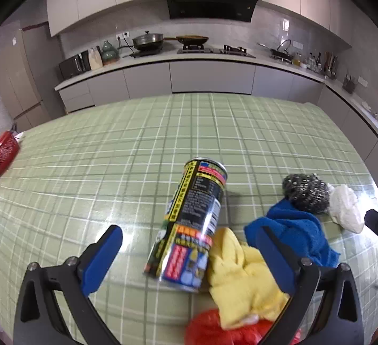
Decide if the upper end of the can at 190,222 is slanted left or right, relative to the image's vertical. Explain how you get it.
Ends: upper 210,159; lower 169,285
Result: Right.
